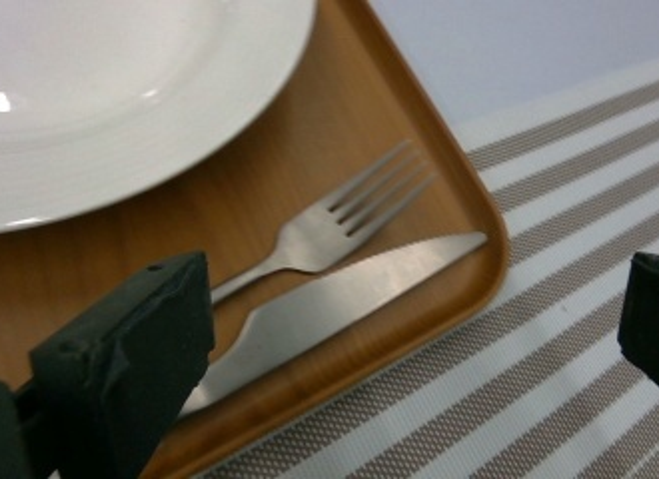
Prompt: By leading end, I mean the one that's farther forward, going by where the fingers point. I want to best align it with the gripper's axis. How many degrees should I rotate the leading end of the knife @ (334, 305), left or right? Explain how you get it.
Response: Ends: right (480, 225); left (170, 394)
Axis, left to right (right, down, forward): x=0.86, y=-0.41, z=0.31
Fingers: x=0.10, y=-0.31, z=0.95
Result: Turn it left by 59 degrees

